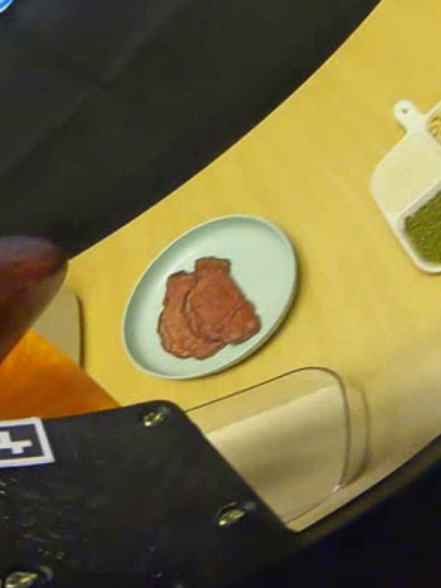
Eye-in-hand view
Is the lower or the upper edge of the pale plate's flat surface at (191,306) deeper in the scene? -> Upper.
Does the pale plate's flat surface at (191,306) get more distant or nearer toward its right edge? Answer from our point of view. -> Nearer.
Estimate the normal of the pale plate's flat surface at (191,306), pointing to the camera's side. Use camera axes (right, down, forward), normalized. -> (-0.45, -0.31, -0.84)
